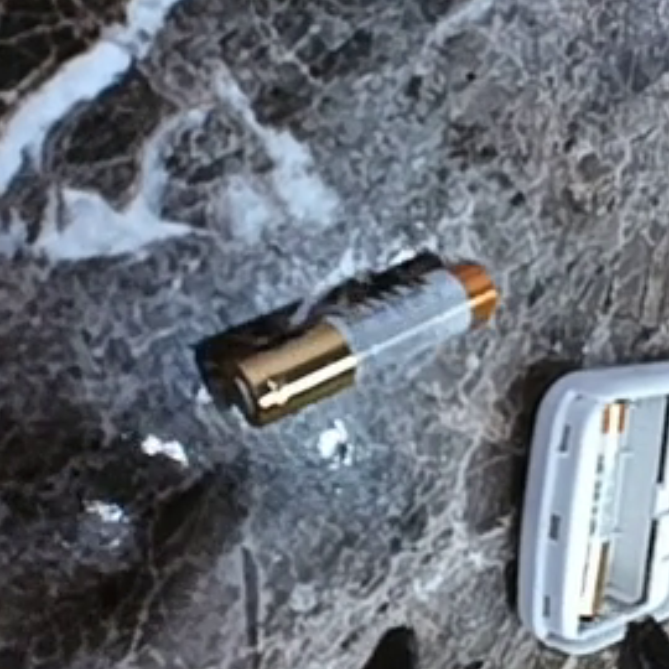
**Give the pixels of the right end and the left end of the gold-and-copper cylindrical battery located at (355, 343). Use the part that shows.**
(492, 280) and (218, 406)

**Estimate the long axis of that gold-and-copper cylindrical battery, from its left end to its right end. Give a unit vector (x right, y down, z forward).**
[0.81, -0.36, 0.46]

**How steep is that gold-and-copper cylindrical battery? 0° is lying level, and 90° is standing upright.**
1°.

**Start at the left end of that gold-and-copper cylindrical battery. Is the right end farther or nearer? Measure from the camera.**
Farther.

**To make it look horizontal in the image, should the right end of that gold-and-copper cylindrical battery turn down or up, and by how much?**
Turn it 25° down.

